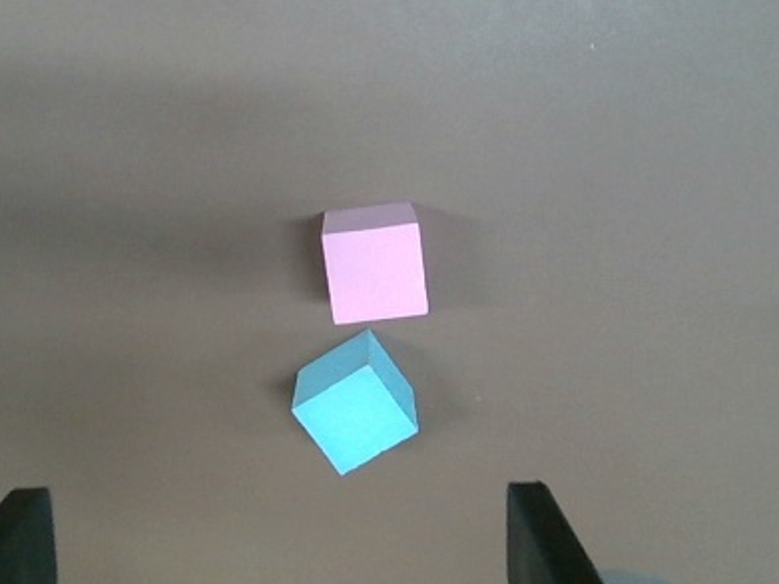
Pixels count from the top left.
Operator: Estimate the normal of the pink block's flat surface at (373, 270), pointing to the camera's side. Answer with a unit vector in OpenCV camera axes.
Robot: (0.03, 0.35, -0.94)
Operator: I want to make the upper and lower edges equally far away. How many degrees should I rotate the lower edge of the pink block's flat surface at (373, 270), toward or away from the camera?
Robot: turn it toward the camera by 19°
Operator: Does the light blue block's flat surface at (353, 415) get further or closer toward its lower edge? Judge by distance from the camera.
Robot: further
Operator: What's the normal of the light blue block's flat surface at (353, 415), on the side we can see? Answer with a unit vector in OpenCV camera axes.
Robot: (0.04, 0.34, -0.94)
